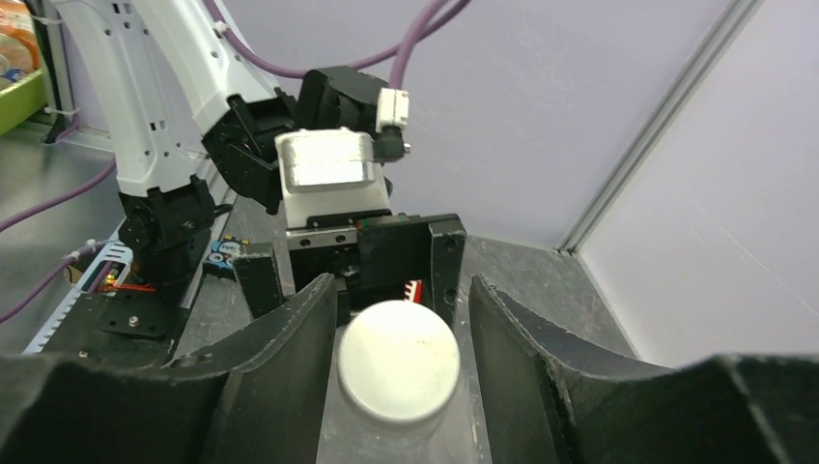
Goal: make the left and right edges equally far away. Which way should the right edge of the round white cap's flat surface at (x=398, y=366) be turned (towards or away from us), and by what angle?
Turn it towards us by 5°
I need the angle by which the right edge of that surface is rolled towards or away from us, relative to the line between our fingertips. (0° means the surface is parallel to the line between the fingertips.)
Away by 6°
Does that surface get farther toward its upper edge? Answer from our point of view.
Yep
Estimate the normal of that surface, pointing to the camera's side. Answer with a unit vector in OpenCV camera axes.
[0.10, -0.58, -0.81]
